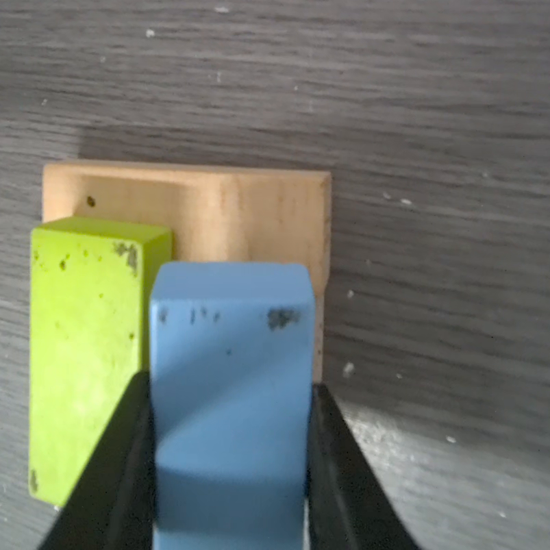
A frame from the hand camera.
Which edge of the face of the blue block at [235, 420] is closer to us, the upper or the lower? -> upper
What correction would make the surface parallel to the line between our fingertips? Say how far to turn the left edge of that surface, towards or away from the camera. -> 0°
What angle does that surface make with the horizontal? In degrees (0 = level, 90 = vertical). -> 18°
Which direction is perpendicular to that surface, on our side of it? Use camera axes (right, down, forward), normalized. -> [0.07, 0.30, -0.95]
